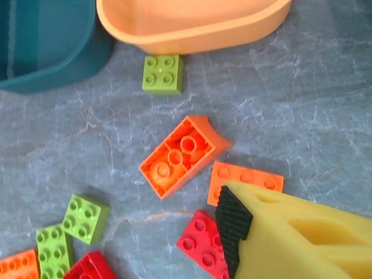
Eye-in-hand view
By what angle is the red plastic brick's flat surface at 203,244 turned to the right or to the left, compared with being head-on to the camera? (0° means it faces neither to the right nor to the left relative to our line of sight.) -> 13 deg left.
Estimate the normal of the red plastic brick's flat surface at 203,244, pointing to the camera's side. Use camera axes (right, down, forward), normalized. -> (-0.27, -0.15, -0.95)
